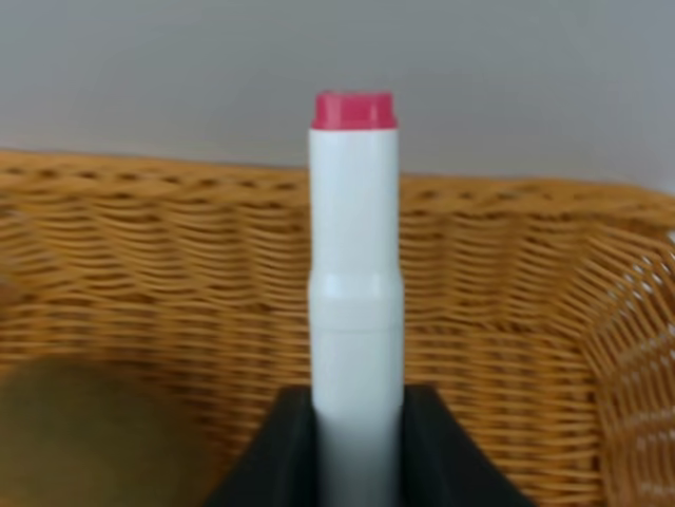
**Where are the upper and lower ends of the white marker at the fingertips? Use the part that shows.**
(357, 92) and (357, 506)

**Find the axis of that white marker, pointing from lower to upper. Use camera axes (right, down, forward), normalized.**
[-0.01, -0.98, -0.22]

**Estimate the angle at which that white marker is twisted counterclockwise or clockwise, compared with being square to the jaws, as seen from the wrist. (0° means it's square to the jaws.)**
0°

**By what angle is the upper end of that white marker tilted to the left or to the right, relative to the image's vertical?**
0°

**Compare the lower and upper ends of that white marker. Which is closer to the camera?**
Upper

